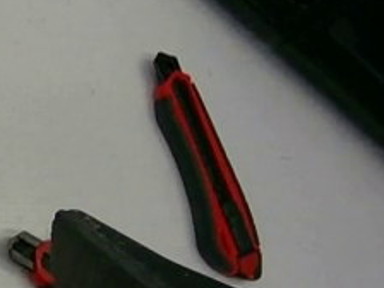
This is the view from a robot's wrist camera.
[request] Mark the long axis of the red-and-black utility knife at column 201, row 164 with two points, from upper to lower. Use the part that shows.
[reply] column 160, row 53 and column 245, row 281
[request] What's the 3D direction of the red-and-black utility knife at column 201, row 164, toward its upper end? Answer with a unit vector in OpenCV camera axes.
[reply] [-0.32, -0.94, 0.08]
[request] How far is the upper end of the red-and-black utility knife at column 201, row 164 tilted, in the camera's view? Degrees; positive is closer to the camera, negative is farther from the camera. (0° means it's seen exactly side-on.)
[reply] -3
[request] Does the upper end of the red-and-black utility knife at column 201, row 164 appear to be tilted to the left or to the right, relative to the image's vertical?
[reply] Left
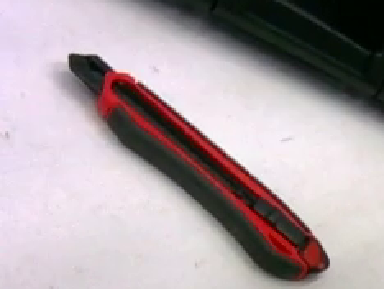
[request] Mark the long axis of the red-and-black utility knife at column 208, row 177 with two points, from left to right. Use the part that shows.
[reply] column 71, row 53 and column 318, row 275
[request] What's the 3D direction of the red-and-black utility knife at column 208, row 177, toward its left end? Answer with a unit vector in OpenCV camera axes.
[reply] [-0.71, -0.68, 0.17]
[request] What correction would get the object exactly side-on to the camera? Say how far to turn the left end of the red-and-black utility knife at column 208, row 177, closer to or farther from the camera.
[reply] Turn it 8° closer to the camera
